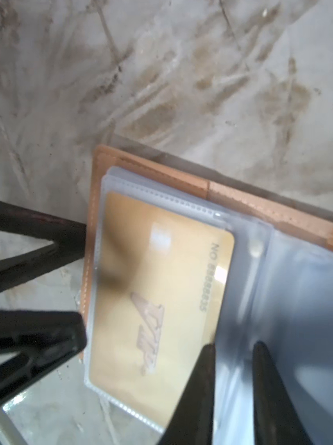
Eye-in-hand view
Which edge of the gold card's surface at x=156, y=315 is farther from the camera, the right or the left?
the left edge

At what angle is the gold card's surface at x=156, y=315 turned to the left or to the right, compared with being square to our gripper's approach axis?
22° to the left

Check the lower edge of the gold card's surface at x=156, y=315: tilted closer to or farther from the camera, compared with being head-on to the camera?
farther from the camera

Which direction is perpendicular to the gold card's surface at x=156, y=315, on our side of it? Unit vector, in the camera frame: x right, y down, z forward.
[-0.59, 0.19, -0.79]

